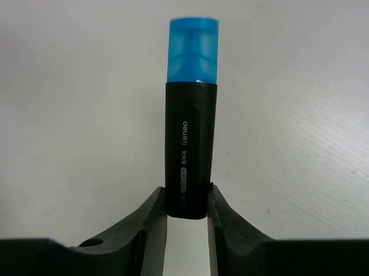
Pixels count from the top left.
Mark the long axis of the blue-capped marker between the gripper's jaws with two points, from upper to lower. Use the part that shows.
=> (194,17) and (185,218)
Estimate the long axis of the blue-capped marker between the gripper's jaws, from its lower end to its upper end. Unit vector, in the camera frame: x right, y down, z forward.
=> x=0.05, y=-1.00, z=-0.06
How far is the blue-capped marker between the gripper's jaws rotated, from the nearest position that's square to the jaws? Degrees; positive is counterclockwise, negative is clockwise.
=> -5
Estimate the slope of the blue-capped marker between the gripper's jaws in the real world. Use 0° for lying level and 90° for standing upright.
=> 9 degrees
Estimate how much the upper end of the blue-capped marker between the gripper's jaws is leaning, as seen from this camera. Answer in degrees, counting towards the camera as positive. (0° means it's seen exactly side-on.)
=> 0
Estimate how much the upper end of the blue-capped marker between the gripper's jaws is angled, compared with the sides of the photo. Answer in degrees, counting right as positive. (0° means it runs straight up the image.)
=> 3
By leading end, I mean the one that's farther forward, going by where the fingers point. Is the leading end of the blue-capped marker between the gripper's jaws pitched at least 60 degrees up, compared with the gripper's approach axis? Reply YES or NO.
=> NO
